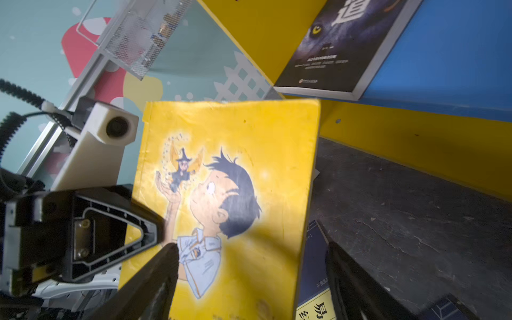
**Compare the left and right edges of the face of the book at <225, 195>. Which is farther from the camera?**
Left

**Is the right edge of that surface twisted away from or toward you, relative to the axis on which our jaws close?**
Toward

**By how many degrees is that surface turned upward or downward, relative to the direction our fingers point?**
Up by 31°

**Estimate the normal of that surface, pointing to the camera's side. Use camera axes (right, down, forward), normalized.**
(-0.35, -0.03, -0.94)

